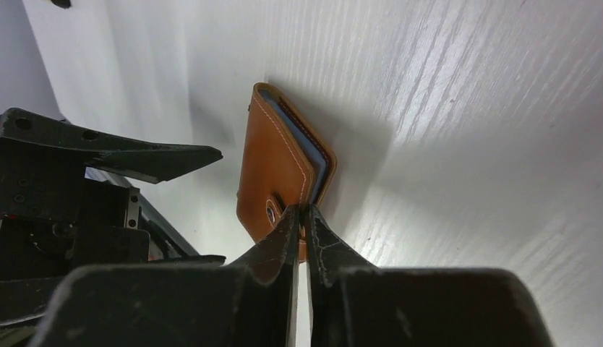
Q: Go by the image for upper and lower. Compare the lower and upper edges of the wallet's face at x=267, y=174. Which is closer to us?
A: Upper.
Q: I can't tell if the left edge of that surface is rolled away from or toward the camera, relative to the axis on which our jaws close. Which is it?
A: Away.
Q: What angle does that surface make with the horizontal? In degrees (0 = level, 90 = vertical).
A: 17°.
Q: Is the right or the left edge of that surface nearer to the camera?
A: Right.
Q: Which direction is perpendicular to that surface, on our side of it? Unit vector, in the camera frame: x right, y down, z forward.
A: (-0.84, 0.16, -0.52)
